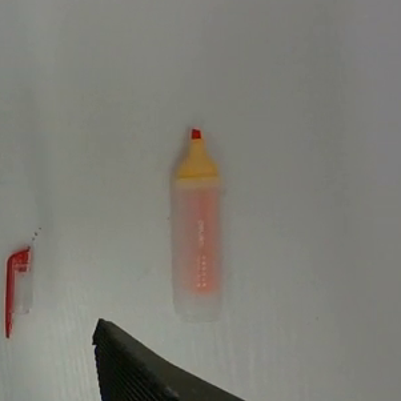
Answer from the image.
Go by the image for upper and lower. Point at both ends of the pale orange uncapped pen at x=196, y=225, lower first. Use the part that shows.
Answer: x=197, y=320 and x=194, y=128
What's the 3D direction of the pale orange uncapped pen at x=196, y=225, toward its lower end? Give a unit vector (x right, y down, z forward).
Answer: (0.03, 1.00, 0.04)
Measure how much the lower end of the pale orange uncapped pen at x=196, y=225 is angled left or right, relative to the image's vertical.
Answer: 1° right
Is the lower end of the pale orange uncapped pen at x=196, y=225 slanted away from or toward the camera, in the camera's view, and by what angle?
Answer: 5° away from the camera
